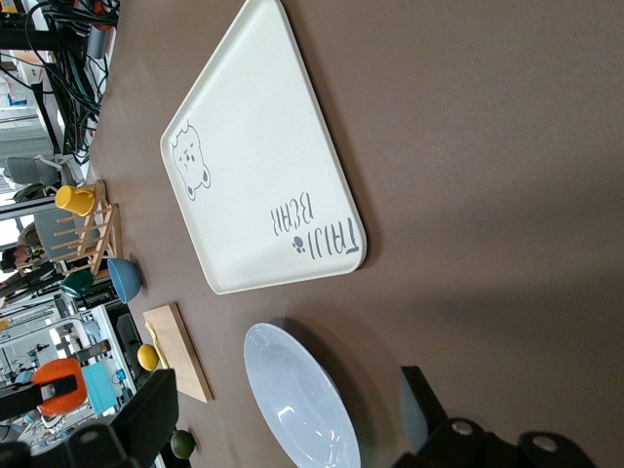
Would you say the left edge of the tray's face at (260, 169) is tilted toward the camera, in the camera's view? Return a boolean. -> False
